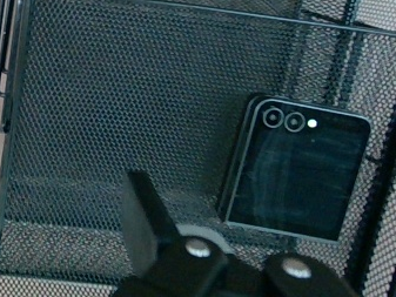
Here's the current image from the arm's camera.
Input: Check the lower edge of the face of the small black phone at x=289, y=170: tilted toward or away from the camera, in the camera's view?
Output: away from the camera
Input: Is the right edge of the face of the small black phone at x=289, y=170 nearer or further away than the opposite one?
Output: further away
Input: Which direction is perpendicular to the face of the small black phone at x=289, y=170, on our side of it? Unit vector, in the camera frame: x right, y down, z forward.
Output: [0.33, 0.41, -0.85]
